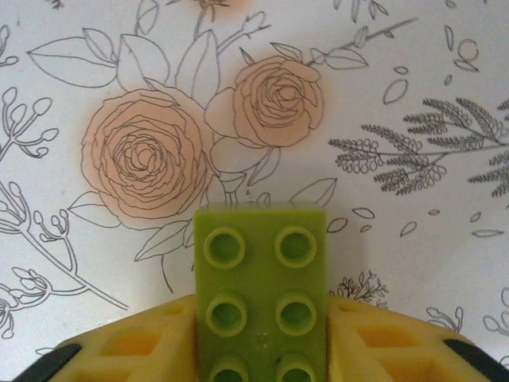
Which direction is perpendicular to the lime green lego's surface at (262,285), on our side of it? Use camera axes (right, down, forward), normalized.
x=-0.03, y=0.06, z=-1.00
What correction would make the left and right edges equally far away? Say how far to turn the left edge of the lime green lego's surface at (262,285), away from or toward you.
Turn it 1° toward me.
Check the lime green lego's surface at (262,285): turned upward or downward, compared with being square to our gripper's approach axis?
Up.
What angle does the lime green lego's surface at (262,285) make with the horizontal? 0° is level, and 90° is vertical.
2°.
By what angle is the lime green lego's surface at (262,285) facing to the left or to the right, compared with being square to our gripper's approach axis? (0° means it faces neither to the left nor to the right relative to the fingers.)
2° left.
